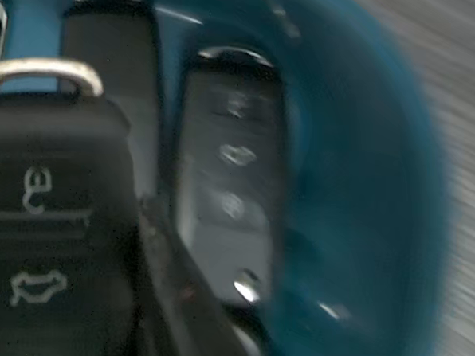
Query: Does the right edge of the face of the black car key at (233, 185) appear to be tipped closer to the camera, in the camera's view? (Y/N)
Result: N
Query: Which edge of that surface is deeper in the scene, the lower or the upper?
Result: The lower edge
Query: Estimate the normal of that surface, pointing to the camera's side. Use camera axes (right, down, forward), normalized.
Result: x=0.18, y=0.26, z=-0.95
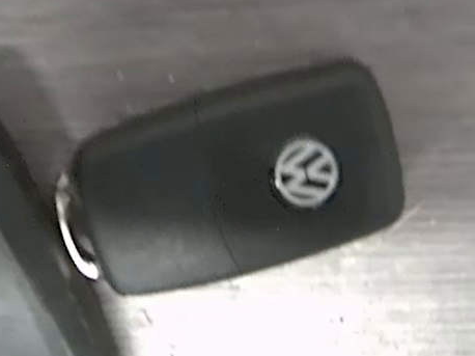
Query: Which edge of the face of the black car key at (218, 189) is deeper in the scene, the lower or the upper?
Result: The lower edge
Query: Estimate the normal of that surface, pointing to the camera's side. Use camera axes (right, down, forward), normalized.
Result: x=-0.05, y=0.27, z=-0.96
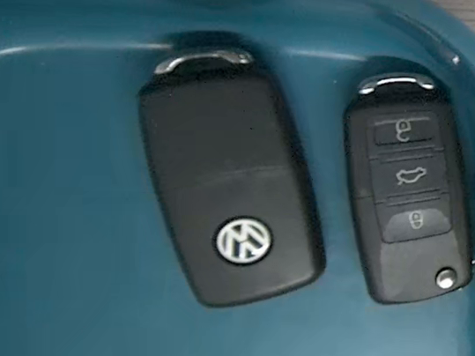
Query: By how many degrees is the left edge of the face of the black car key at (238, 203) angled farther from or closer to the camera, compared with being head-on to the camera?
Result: Farther from the camera by 11°
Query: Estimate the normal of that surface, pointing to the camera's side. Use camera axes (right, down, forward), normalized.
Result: x=-0.18, y=0.11, z=-0.98
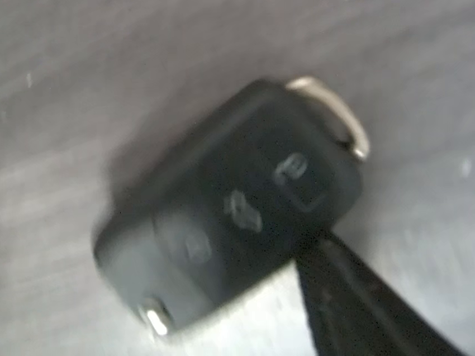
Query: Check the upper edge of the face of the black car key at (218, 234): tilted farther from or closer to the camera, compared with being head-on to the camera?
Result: Closer to the camera
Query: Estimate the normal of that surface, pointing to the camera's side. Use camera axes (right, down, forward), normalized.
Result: x=-0.06, y=0.41, z=-0.91
